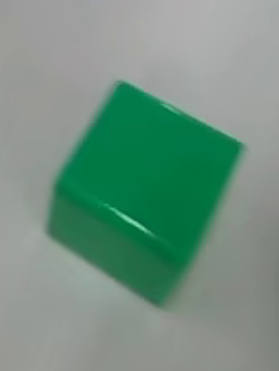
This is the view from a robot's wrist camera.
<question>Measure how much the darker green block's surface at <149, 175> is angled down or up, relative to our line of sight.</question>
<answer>20 deg up</answer>
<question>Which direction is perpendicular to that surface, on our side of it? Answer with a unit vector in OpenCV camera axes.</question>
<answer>(0.07, -0.34, -0.94)</answer>
